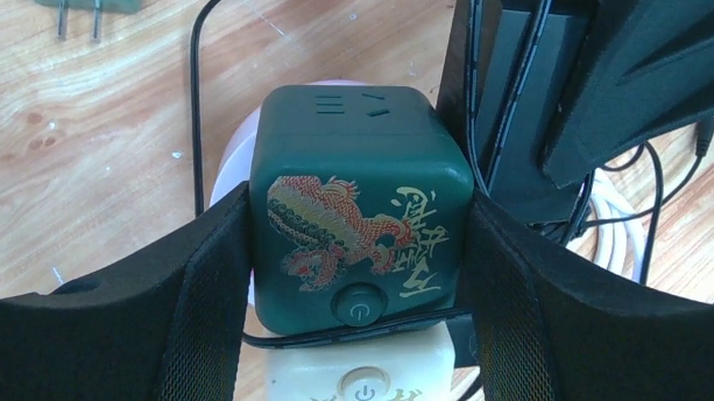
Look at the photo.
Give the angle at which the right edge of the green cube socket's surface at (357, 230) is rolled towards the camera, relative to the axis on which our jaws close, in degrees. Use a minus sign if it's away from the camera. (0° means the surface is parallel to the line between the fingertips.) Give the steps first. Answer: Normal (right, down, forward): [0.14, 0.42, -0.90]
Line between the fingertips: [1.00, 0.02, -0.02]
Result: -10
